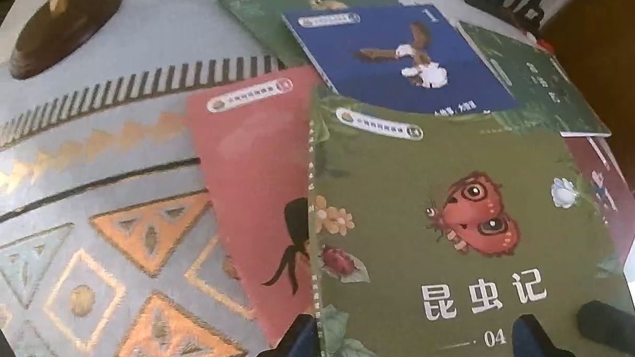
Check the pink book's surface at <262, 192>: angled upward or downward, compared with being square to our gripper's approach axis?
up
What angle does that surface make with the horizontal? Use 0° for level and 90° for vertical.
4 deg
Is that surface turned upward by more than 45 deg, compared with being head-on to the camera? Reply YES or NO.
NO
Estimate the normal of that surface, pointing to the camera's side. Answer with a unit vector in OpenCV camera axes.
(0.15, -0.44, -0.89)
